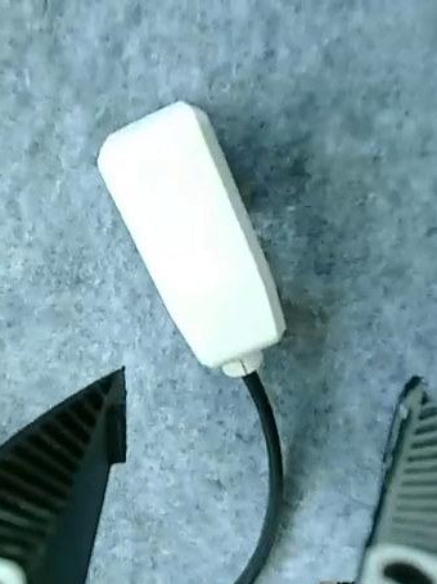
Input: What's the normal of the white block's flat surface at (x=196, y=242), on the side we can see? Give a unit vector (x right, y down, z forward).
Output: x=-0.07, y=0.32, z=-0.94
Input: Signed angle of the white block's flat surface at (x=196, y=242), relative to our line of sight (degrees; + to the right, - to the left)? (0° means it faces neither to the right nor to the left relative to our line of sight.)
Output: -6
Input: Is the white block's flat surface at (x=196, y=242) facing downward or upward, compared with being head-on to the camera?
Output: Downward.
